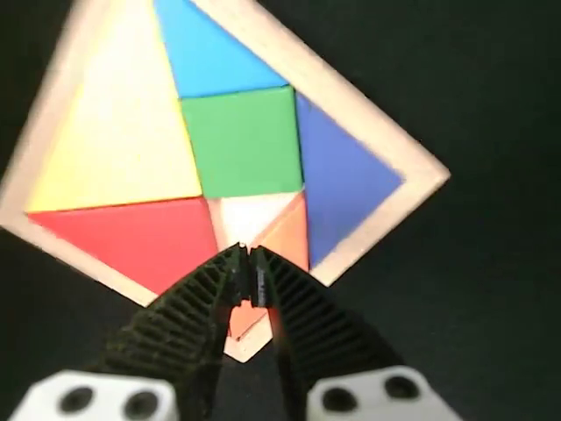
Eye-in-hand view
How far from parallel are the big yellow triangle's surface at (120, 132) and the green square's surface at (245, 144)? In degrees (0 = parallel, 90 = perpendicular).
1 deg
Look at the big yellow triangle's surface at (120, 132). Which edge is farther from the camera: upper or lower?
the lower edge
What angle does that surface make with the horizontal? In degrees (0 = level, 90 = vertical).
2 deg
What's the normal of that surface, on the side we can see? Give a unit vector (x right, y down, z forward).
(-0.03, 0.42, -0.91)
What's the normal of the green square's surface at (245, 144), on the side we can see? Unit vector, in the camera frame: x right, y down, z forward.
(-0.04, 0.42, -0.91)
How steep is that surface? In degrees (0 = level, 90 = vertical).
2 deg
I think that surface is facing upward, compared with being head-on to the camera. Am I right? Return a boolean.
false
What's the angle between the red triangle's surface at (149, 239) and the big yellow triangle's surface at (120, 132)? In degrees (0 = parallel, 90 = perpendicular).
3 deg
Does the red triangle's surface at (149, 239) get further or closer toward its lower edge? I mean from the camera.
further
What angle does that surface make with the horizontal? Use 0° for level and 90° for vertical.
2 deg
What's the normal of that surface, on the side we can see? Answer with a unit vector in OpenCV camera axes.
(-0.04, 0.46, -0.89)
